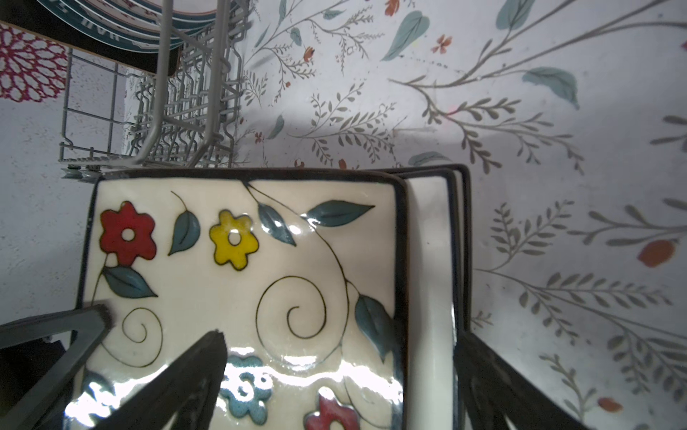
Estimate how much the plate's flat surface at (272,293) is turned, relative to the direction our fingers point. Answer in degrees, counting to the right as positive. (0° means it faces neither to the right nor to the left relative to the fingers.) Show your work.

Normal (right, down, forward): [-0.25, -0.04, -0.97]
Fingers: [-0.02, -0.47, 0.88]
Result: -18

